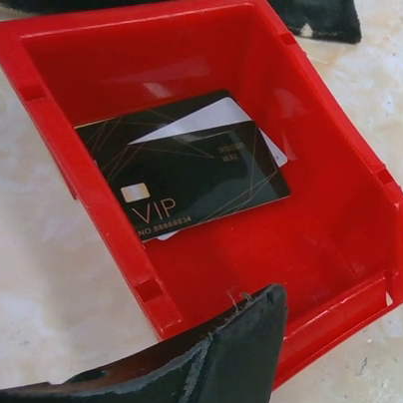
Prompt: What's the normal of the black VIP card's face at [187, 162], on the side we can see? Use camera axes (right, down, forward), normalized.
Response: x=0.02, y=-0.46, z=-0.89

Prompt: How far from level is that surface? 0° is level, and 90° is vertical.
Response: 0°

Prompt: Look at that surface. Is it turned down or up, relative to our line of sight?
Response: up

